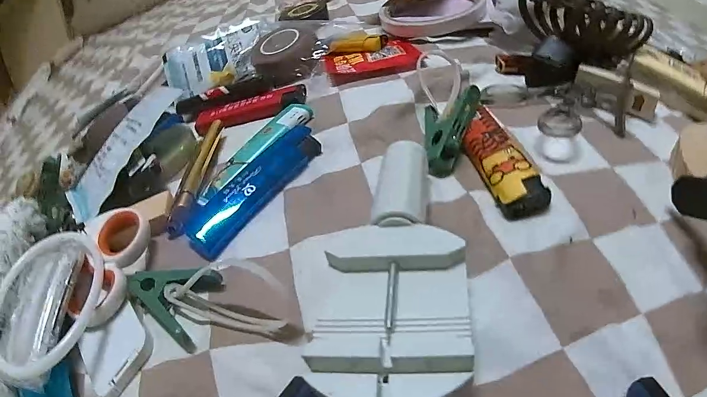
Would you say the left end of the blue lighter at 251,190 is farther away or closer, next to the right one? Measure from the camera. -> closer
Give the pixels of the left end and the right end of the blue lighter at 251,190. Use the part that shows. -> 193,249 and 314,135
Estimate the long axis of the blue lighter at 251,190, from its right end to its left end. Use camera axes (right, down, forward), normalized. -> (-0.62, 0.63, -0.47)
